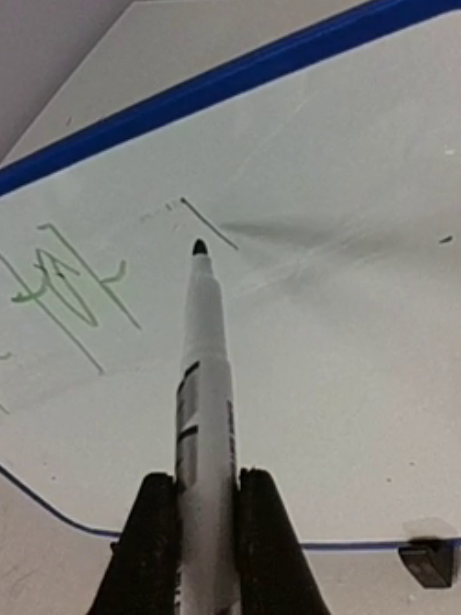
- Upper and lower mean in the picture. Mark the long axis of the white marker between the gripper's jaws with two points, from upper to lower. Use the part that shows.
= (203, 241) and (208, 614)
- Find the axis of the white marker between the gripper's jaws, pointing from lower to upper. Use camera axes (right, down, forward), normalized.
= x=-0.04, y=-0.59, z=0.81
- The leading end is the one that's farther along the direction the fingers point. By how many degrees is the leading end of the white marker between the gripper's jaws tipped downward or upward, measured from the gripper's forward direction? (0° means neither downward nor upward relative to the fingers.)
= Down by 2°
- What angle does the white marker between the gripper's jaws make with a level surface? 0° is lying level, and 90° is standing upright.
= 16°
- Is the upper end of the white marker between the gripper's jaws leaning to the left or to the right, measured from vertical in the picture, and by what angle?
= Left by 1°
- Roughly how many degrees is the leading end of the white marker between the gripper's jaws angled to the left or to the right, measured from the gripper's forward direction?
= Left by 1°
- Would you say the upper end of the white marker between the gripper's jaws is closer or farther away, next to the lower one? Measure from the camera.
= Farther away
